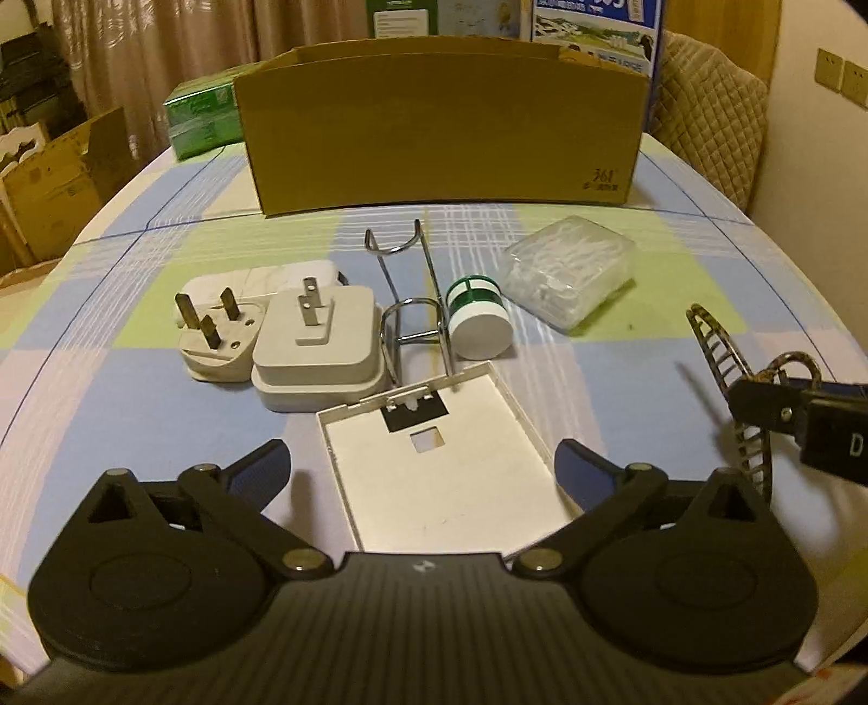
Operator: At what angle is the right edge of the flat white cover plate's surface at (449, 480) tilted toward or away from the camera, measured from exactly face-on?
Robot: 2 deg away from the camera
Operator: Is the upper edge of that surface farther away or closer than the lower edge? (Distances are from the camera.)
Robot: farther away
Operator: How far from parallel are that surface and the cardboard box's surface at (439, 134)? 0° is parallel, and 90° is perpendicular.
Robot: 87 deg
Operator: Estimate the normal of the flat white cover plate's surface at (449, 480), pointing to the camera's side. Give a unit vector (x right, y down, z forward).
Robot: [0.00, -0.68, -0.73]
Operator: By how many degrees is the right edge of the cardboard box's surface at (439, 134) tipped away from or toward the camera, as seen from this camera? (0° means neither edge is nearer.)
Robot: 6 deg away from the camera
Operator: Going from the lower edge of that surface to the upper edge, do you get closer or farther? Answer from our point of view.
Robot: closer
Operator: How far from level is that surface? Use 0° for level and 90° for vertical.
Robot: 88 deg
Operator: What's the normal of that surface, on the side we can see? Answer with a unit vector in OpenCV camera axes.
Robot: [0.08, 0.76, -0.64]
